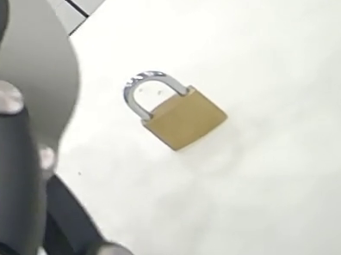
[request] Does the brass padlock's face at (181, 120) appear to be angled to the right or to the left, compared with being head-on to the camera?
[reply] right
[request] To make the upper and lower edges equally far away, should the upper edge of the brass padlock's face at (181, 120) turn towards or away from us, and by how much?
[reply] turn it 29° away from us
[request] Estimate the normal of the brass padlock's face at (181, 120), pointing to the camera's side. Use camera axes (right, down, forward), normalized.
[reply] x=0.16, y=0.49, z=-0.86
